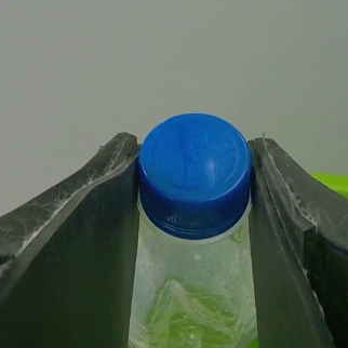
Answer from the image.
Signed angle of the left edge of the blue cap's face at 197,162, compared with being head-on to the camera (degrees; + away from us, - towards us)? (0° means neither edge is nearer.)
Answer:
2
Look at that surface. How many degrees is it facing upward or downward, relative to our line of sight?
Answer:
32° upward
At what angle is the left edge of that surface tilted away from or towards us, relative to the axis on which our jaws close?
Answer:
1° away from us
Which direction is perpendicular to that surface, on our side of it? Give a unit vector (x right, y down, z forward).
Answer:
[-0.07, -0.51, -0.86]
